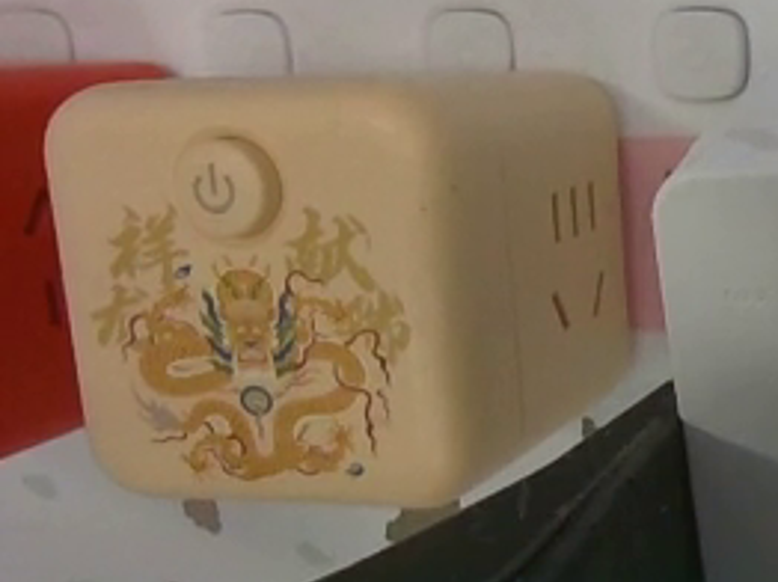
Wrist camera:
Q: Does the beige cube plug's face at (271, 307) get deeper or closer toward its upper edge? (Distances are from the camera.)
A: closer
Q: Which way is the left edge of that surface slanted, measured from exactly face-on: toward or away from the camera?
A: away
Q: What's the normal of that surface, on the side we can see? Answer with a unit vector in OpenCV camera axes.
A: [-0.52, 0.19, -0.83]
